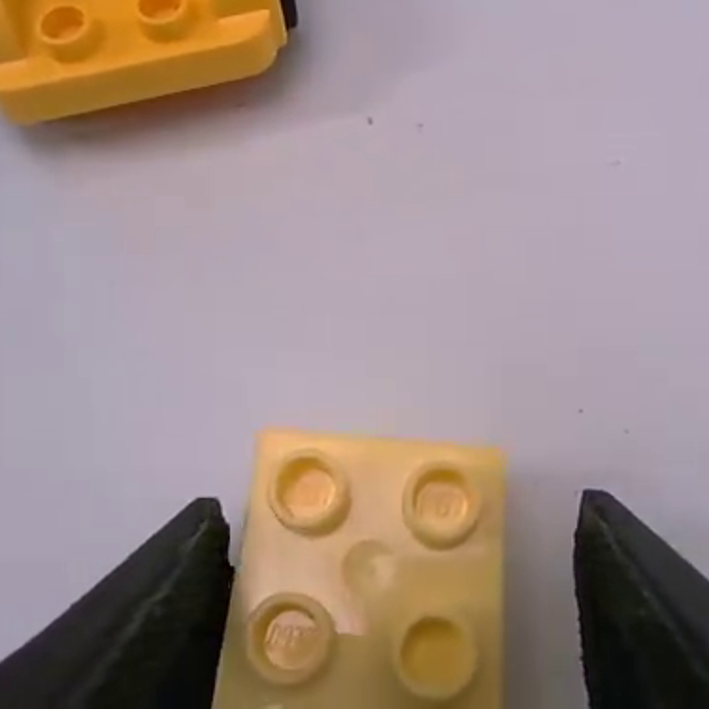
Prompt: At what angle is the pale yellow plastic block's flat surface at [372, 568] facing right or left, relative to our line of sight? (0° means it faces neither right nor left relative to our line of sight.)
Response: 4 degrees left

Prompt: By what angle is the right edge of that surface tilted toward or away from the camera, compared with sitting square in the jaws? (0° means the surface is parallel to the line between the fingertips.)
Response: 1 degree toward the camera

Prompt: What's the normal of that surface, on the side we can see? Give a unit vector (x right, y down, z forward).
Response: [-0.08, -0.37, -0.93]

